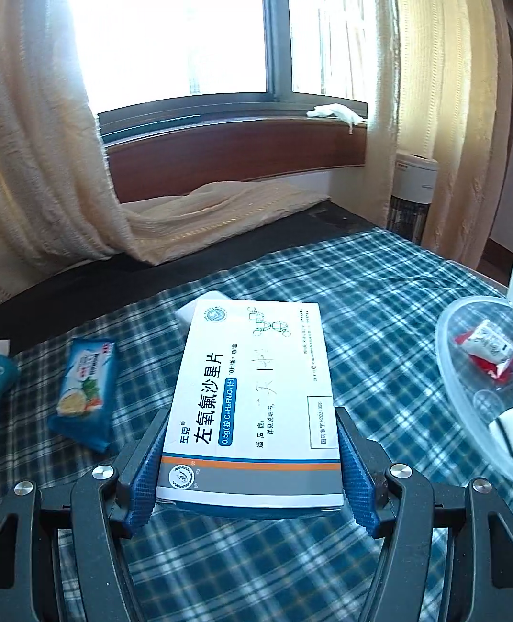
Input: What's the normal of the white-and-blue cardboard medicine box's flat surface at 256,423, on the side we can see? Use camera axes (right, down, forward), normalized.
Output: [0.04, -0.73, -0.68]
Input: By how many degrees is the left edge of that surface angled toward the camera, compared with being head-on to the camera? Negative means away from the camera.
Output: 3
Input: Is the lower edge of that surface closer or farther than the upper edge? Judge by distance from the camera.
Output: Closer.
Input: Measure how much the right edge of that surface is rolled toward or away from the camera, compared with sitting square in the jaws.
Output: 1 deg away.
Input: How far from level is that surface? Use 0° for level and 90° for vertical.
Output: 5 deg.
